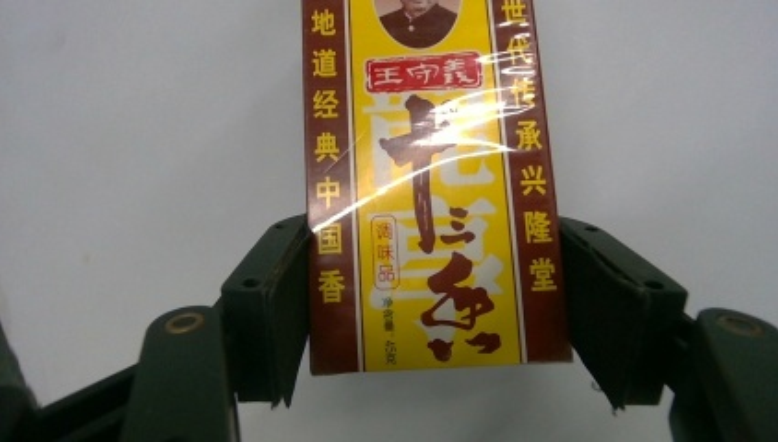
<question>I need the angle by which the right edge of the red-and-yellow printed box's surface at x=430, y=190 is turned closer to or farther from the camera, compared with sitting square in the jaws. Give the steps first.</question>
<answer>Normal (right, down, forward): (-0.05, -0.15, -0.99)
Line between the fingertips: (1.00, 0.00, 0.00)
Result: closer by 3°</answer>
